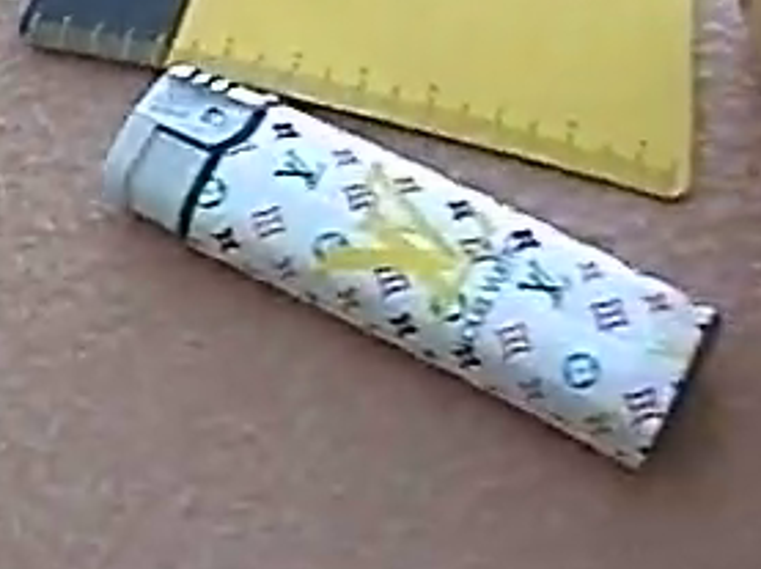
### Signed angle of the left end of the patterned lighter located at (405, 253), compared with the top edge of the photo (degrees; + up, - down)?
28

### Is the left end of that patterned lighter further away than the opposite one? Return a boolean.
True

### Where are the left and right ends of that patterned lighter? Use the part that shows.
(125, 115) and (676, 404)

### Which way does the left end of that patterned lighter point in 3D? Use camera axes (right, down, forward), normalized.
[-0.85, -0.43, 0.29]

